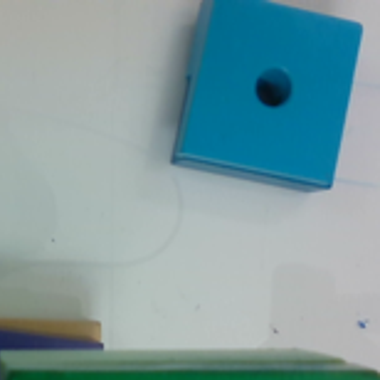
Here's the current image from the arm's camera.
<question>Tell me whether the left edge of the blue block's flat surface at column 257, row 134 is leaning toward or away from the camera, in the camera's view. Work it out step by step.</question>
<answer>Normal (right, down, forward): (0.31, -0.05, -0.95)
Result: Toward</answer>
